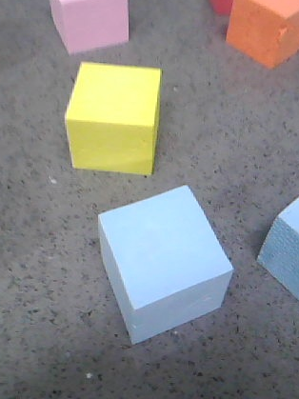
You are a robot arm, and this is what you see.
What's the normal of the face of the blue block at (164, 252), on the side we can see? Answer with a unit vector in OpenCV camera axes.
(0.03, -0.55, -0.84)
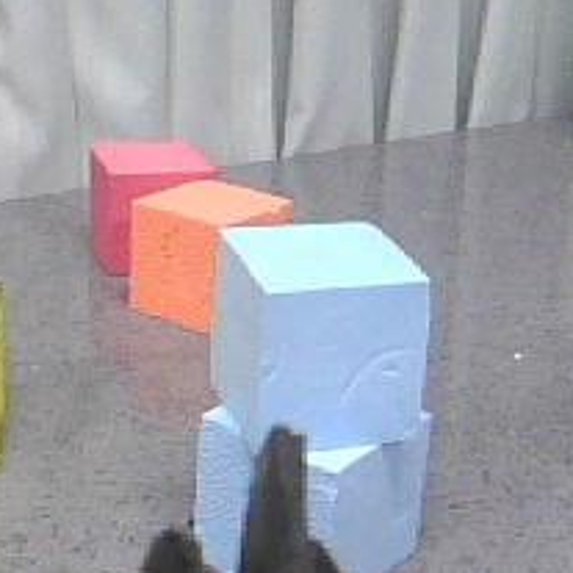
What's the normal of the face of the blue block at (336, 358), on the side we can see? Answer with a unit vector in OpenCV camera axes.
(0.32, 0.37, -0.87)
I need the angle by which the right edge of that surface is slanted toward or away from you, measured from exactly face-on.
away by 23°
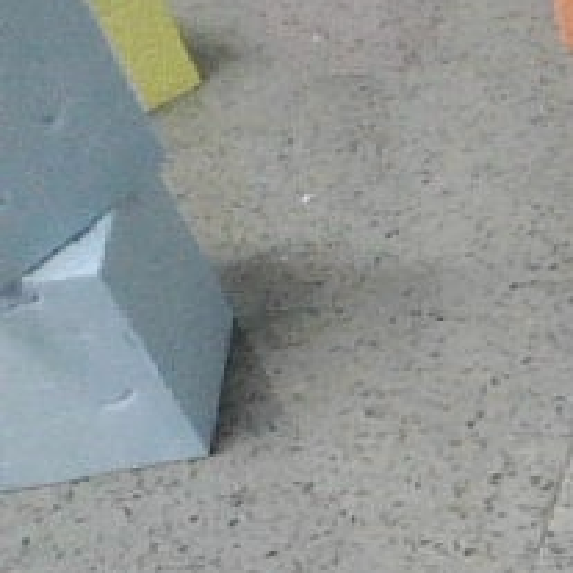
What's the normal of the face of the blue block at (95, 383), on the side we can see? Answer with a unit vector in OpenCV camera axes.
(-0.06, 0.59, -0.81)
